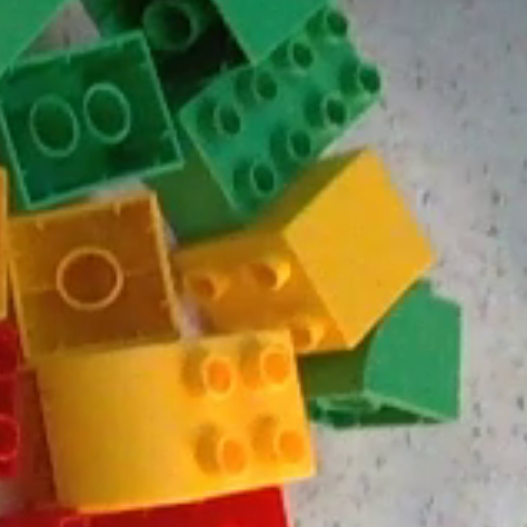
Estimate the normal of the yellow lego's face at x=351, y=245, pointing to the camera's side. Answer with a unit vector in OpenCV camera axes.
[0.75, -0.19, -0.63]
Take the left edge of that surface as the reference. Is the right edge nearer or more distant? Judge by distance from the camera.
More distant
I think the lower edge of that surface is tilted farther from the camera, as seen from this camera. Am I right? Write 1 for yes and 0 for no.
0
